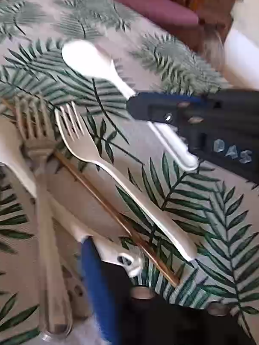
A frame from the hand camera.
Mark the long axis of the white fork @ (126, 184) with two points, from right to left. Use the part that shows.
(196, 257) and (50, 115)
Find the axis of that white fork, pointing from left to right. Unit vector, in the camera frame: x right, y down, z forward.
(0.72, 0.65, -0.24)
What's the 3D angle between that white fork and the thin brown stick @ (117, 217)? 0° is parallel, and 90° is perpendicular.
2°
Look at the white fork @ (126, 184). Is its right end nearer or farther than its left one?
nearer
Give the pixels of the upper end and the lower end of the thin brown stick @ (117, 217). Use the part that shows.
(54, 150) and (178, 285)
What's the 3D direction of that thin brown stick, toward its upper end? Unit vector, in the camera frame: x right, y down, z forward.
(-0.71, -0.68, 0.21)
